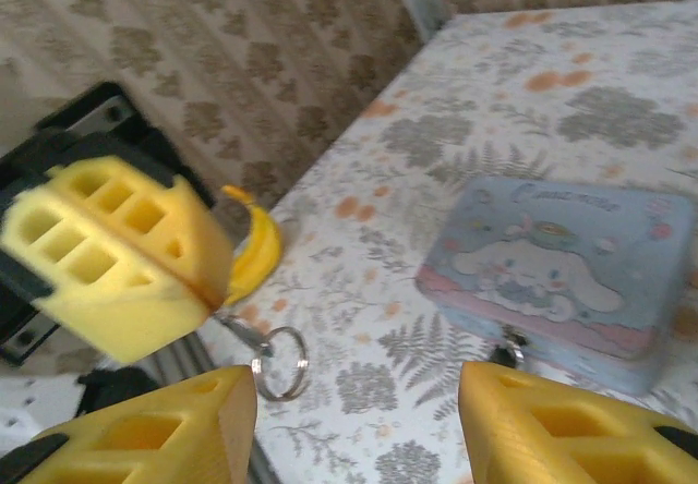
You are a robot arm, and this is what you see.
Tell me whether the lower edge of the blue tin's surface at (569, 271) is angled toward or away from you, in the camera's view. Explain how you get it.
Normal (right, down, forward): x=-0.52, y=-0.55, z=-0.65
Result: toward
